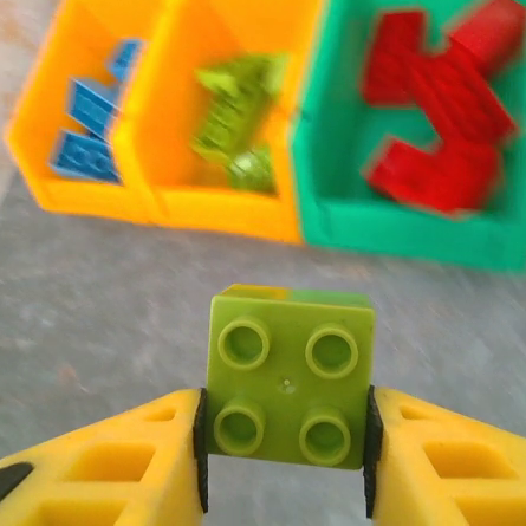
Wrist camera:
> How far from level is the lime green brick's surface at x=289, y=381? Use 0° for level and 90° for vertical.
25°.
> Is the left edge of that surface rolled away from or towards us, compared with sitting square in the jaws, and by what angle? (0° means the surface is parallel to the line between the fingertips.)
Away from us by 8°.
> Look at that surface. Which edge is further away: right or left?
The left edge.
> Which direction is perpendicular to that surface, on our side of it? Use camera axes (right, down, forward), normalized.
[-0.19, 0.07, -0.98]
